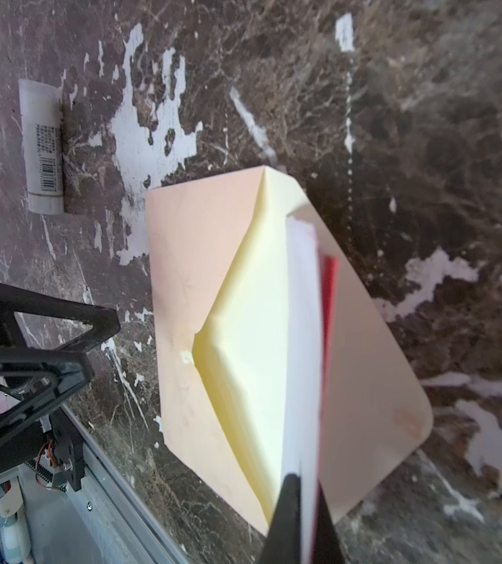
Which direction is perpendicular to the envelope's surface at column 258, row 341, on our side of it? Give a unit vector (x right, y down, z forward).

[-0.73, 0.14, -0.66]

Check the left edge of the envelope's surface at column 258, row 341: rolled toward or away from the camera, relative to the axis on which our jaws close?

Away from the camera

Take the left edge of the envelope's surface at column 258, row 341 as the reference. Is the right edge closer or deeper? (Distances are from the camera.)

Closer

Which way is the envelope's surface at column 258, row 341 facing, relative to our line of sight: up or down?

Down

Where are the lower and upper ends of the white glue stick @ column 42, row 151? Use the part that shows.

column 47, row 214 and column 37, row 82

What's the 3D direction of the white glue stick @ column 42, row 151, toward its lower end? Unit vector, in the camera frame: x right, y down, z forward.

[-0.13, 0.93, 0.35]

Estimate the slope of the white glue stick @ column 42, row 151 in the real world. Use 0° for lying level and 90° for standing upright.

1°

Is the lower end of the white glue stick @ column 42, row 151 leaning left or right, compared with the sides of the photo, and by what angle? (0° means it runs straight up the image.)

4° right

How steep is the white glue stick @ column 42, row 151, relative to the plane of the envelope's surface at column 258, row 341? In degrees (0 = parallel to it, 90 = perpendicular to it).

0°

